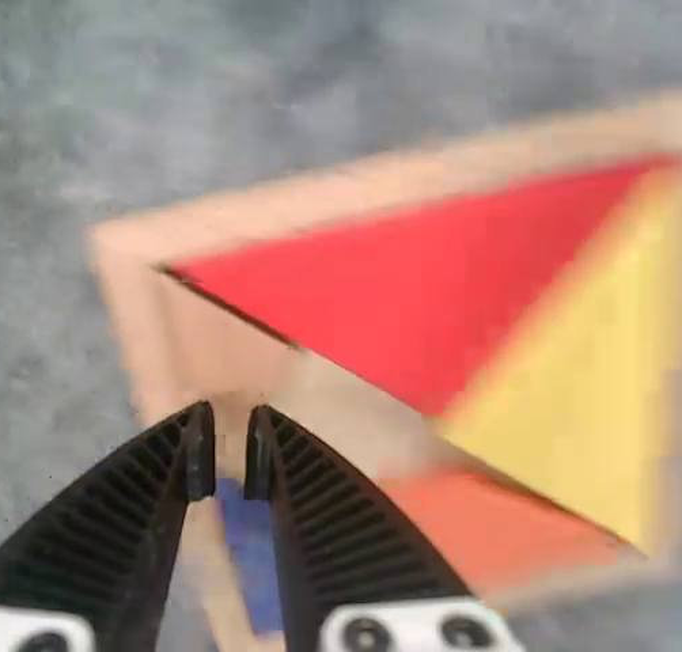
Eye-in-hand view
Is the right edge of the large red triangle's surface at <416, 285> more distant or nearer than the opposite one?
more distant
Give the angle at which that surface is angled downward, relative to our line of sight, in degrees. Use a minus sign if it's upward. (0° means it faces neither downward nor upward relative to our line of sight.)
15
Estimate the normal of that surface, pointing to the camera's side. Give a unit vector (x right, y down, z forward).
[0.21, 0.31, -0.93]
